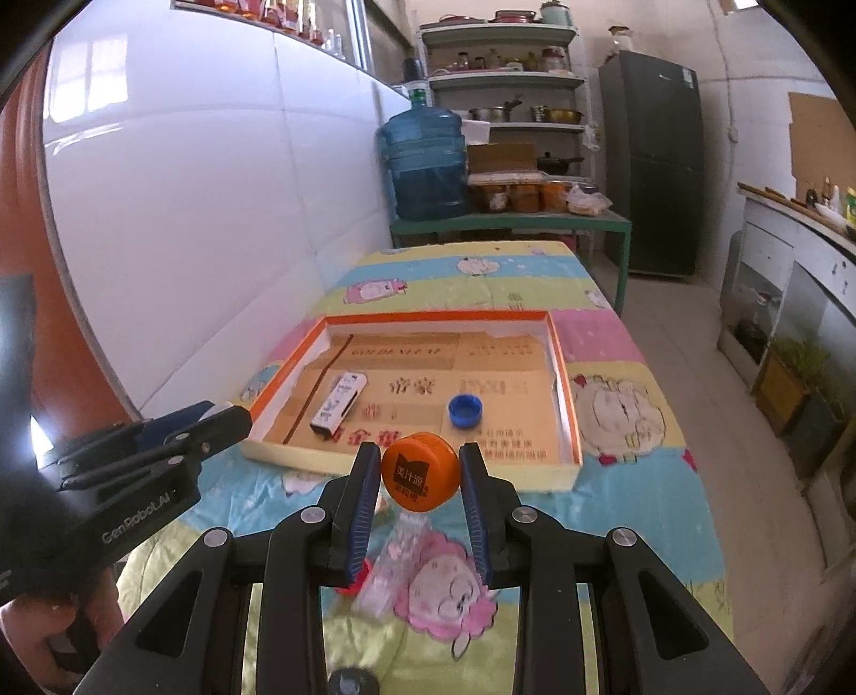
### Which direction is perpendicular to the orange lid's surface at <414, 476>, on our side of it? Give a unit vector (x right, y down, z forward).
(-0.40, -0.18, -0.90)

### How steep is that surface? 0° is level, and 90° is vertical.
47 deg

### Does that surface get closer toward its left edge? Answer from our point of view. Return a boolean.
false

